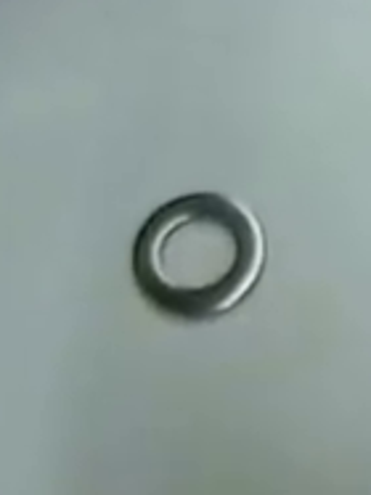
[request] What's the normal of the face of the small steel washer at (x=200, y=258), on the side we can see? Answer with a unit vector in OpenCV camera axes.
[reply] [-0.22, -0.44, -0.87]
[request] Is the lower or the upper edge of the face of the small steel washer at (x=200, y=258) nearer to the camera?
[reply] lower
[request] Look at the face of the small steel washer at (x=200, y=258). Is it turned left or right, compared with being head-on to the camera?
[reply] left
